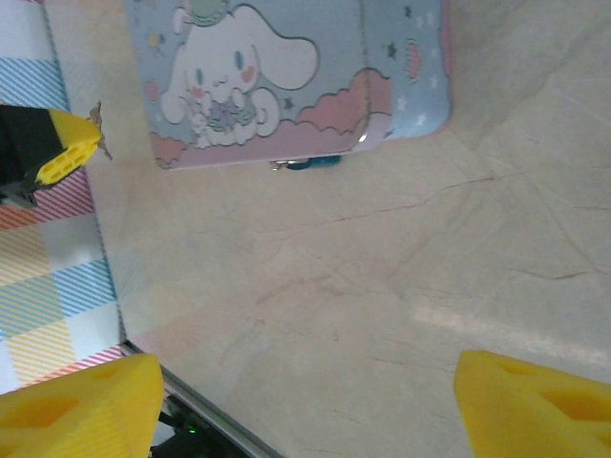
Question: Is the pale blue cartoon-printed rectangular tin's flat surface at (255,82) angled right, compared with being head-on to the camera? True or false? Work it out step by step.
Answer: Normal (right, down, forward): x=-0.69, y=0.24, z=-0.69
Result: false

